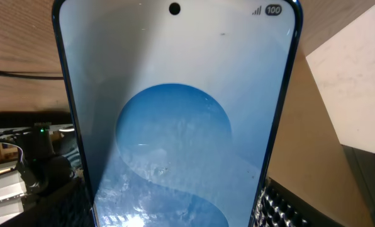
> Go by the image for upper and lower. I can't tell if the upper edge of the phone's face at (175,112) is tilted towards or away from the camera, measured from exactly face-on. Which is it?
Towards the camera
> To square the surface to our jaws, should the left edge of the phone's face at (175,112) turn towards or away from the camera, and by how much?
Turn it towards the camera by 1 deg
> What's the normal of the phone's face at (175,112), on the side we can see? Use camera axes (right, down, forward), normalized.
x=0.03, y=0.40, z=-0.92
